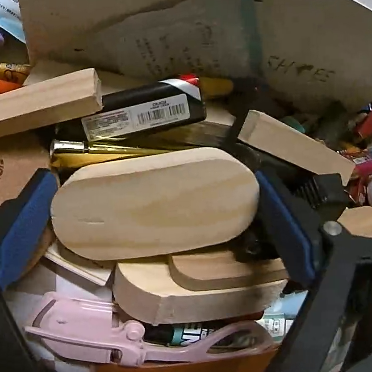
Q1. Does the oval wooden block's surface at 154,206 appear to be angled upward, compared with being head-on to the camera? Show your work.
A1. Normal (right, down, forward): x=0.13, y=0.36, z=-0.92
Result: no

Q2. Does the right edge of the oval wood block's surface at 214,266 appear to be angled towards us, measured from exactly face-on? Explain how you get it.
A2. Normal (right, down, forward): x=0.19, y=-0.82, z=-0.54
Result: no

